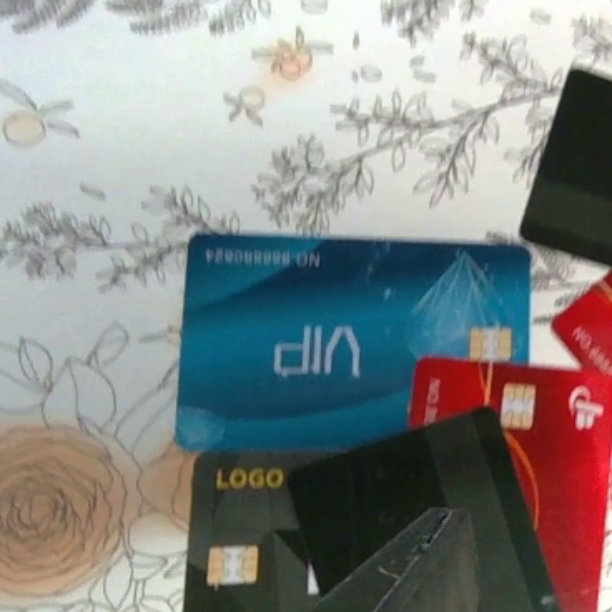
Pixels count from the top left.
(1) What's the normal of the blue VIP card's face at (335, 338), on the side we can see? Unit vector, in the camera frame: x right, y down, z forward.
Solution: [-0.20, -0.10, -0.98]
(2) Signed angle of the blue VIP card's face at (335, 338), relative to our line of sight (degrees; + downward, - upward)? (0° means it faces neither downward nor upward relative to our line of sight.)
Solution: -3
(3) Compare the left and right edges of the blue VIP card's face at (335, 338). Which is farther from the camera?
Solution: Left
